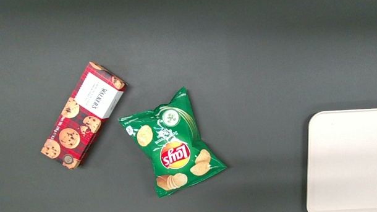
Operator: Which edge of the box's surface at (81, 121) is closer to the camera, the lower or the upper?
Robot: The upper edge
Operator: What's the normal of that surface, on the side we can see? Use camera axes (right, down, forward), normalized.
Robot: x=0.00, y=0.07, z=-1.00
